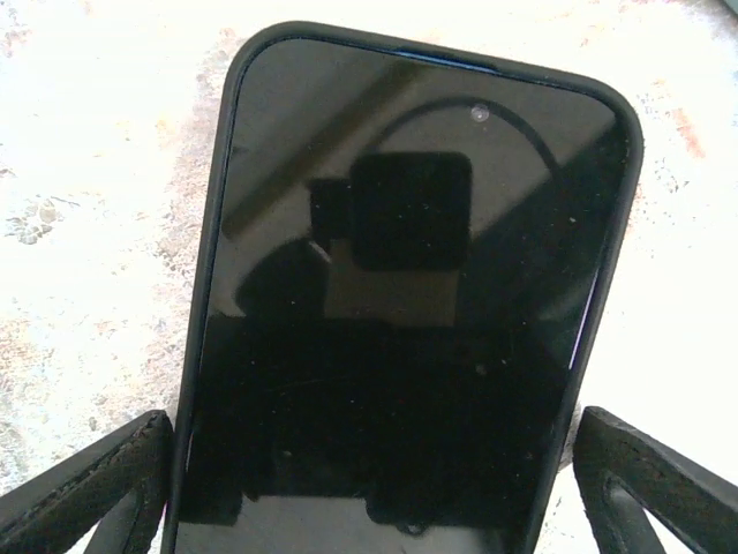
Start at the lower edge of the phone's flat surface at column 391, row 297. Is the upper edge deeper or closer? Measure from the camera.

closer

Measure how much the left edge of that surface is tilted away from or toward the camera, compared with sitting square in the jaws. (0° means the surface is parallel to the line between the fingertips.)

0 deg

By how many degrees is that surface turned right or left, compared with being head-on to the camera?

right by 3 deg

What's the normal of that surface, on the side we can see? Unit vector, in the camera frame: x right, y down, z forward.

[0.00, 0.15, -0.99]

